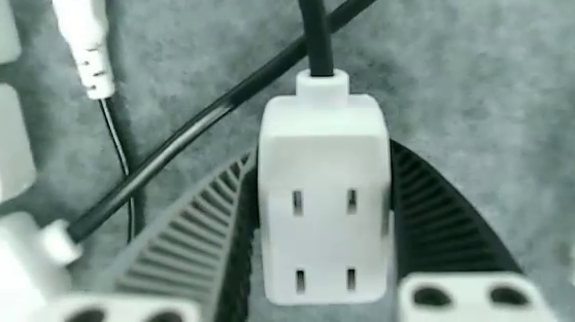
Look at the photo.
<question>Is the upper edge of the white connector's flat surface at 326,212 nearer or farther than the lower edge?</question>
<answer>nearer</answer>
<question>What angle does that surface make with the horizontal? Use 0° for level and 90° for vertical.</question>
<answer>10 degrees</answer>
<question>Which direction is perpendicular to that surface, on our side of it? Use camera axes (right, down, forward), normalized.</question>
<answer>[-0.12, 0.39, -0.91]</answer>
